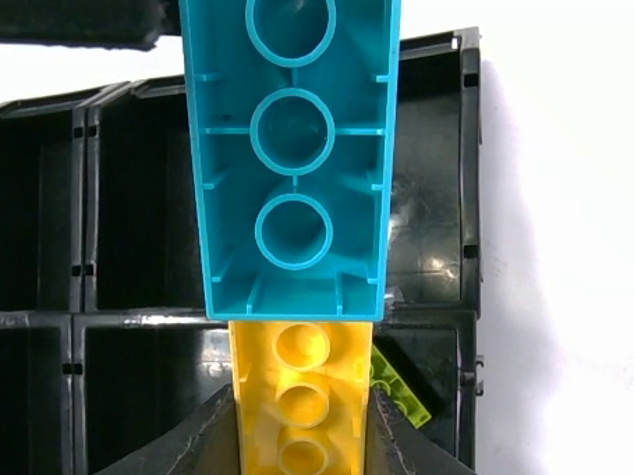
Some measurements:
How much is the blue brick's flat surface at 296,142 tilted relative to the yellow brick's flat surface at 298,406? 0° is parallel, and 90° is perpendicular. 6 degrees
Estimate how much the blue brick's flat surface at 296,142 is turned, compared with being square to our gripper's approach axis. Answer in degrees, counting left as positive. 0
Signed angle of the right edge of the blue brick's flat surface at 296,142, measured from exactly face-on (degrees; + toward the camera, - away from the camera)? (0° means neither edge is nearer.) 3
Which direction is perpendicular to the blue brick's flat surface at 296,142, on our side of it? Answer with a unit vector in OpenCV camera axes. (-0.02, 0.29, -0.96)
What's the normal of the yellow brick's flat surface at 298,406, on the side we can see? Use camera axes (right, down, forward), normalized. (0.02, 0.19, -0.98)
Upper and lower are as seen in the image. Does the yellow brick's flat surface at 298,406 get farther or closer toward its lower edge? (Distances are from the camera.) farther
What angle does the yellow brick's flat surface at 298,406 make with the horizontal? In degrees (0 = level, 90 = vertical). 28 degrees
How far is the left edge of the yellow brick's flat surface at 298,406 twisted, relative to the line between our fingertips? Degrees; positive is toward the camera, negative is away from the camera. 3
